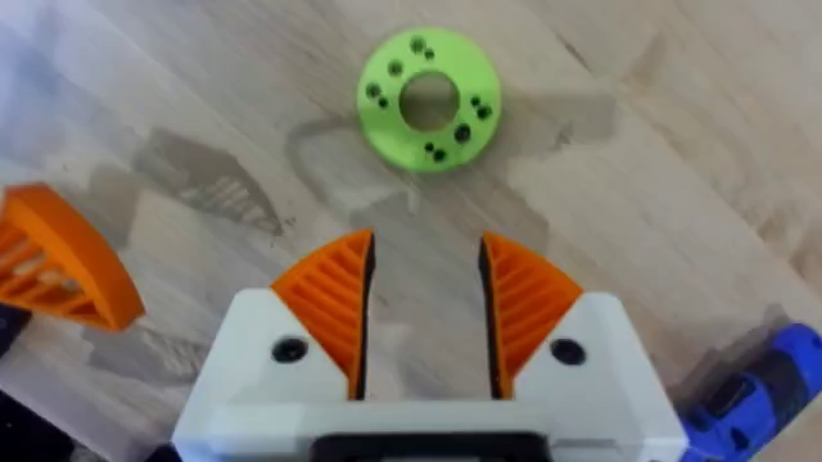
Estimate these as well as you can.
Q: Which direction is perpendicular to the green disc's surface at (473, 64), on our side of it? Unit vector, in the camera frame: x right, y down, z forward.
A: x=0.00, y=0.27, z=-0.96
